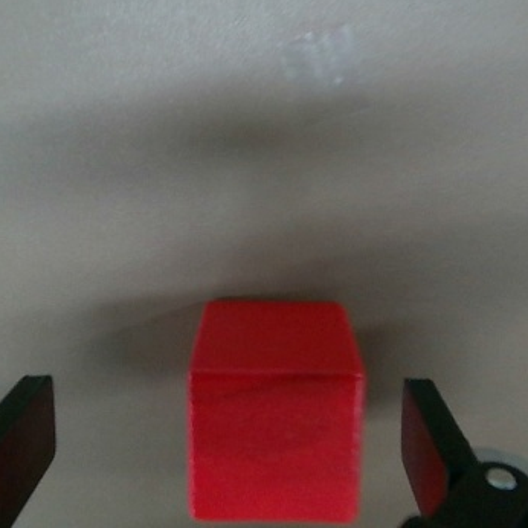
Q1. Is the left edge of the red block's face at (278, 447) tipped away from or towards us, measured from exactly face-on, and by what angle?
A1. 2 degrees towards

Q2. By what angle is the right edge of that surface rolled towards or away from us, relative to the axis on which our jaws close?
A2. 0 degrees

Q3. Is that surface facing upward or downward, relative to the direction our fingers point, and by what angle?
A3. 6 degrees down

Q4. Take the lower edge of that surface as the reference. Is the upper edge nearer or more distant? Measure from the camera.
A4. nearer

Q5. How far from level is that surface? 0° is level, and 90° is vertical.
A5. 0 degrees

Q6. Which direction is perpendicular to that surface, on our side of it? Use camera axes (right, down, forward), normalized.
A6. (0.00, 0.35, -0.94)

